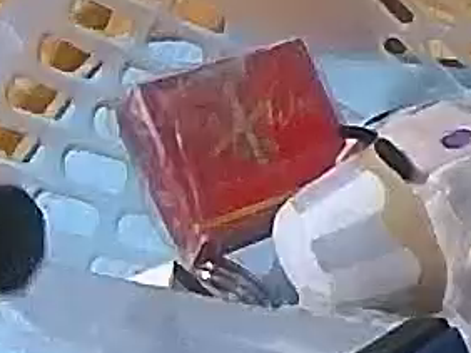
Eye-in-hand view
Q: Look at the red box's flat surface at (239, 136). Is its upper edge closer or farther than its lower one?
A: farther
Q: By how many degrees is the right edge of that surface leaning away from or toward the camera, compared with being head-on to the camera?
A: away by 8°
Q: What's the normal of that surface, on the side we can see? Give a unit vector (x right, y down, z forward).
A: [0.12, -0.39, -0.91]
